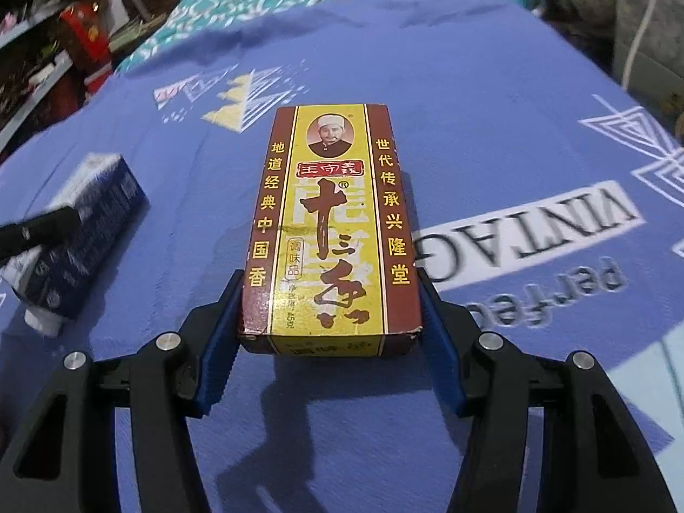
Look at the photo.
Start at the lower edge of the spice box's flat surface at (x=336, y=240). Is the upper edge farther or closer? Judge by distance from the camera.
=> farther
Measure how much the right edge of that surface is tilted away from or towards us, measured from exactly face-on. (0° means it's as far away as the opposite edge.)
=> towards by 2°
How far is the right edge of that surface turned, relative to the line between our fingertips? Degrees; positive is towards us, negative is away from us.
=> 3
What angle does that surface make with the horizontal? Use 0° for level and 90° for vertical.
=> 10°
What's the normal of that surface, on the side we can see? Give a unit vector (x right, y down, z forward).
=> x=-0.01, y=-0.49, z=-0.87
